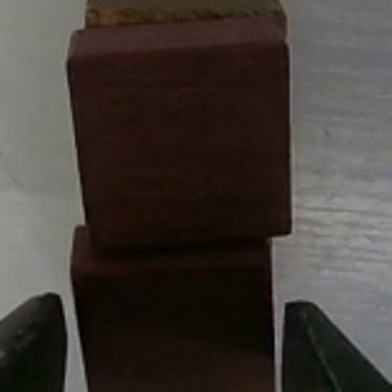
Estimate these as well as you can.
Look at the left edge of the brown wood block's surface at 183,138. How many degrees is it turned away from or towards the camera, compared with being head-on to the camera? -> Towards by 2 degrees.
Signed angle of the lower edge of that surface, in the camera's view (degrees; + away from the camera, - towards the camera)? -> 21
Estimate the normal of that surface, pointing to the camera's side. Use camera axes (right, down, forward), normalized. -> (0.05, 0.42, -0.91)
